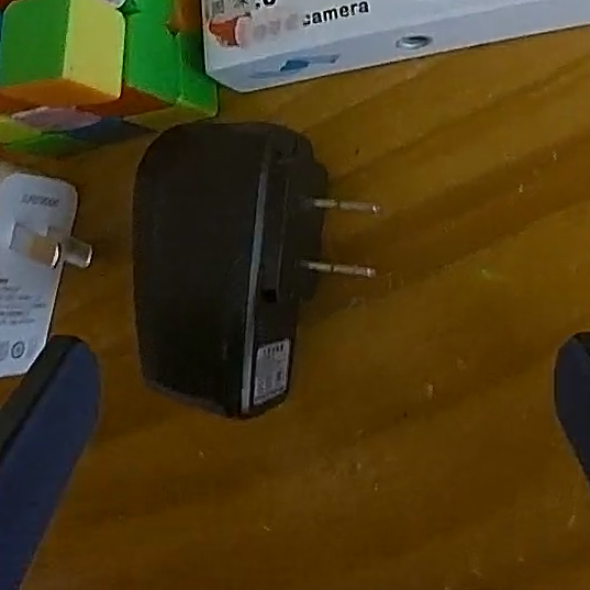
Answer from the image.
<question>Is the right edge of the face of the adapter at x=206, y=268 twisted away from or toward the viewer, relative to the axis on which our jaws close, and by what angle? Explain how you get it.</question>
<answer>Normal (right, down, forward): (-0.38, 0.06, -0.92)
Line between the fingertips: (1.00, 0.01, -0.05)
Result: Toward by 19°</answer>
